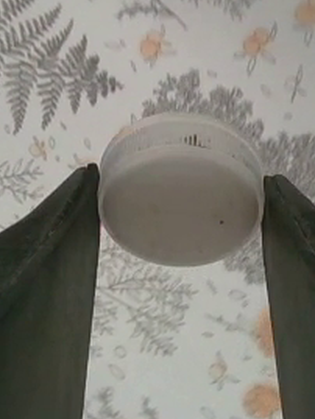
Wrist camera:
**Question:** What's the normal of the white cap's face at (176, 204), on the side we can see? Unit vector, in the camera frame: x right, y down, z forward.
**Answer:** (-0.06, 0.58, -0.81)

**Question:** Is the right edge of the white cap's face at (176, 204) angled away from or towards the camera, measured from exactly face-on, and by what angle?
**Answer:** towards the camera by 2 degrees

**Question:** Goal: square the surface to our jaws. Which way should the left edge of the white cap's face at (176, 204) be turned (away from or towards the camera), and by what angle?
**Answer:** turn it towards the camera by 1 degree

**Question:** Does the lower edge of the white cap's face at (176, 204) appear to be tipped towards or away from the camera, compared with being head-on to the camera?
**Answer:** away from the camera

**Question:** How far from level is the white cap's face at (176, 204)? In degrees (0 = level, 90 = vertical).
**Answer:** 33 degrees

